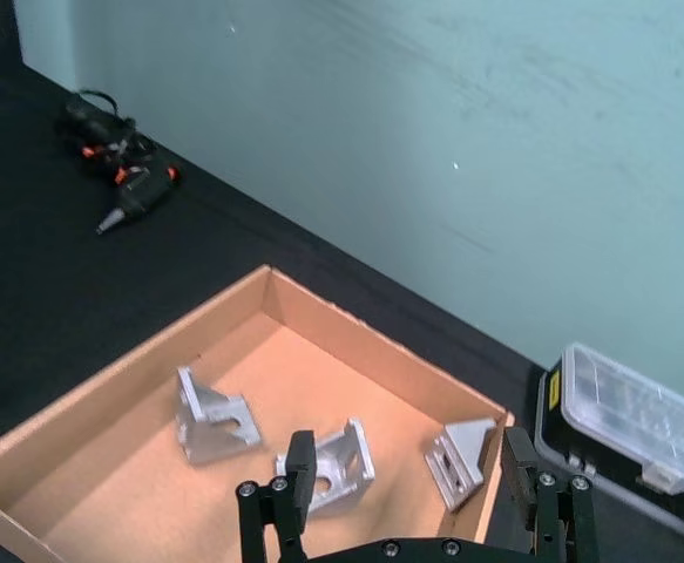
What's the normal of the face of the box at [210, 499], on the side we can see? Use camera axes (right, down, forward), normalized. [0.30, -0.76, -0.58]
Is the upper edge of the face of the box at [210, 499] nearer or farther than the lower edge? farther
